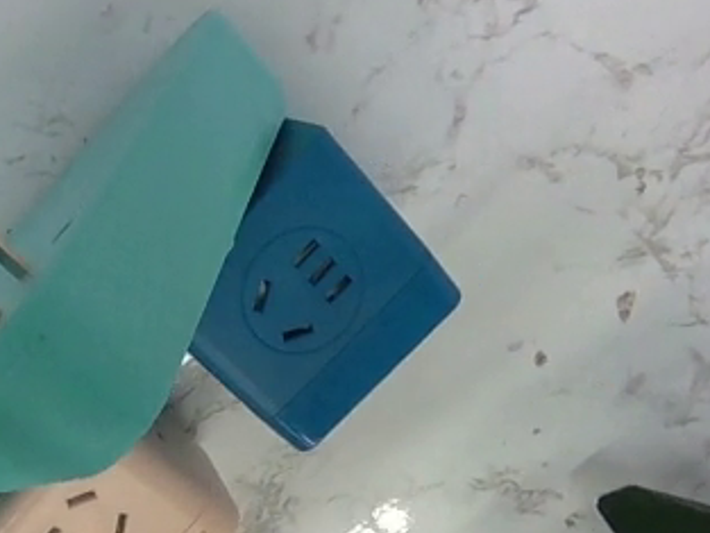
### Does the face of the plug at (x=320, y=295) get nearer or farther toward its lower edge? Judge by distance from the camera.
Farther

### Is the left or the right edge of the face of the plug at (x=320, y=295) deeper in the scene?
The right edge

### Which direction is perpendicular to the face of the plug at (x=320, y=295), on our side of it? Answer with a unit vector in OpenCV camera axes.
(0.38, 0.21, -0.90)

